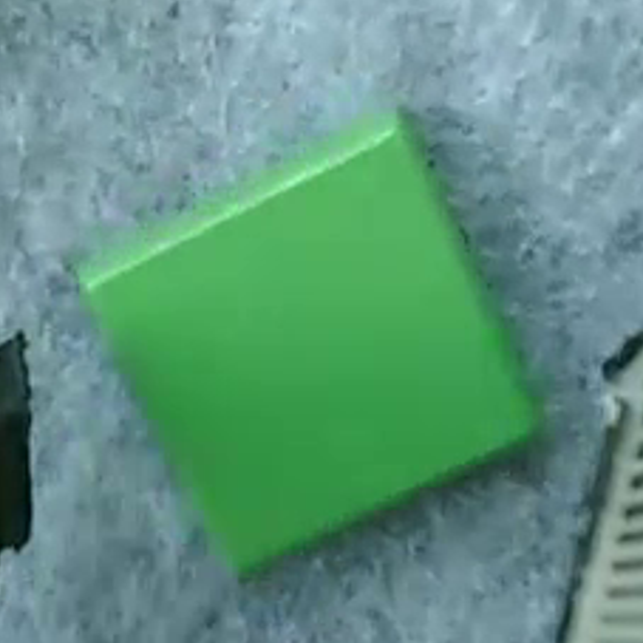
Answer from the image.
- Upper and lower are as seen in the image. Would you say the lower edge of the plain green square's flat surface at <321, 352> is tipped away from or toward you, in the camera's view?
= away
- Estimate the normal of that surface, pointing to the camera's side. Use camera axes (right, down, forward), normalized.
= x=0.07, y=0.23, z=-0.97
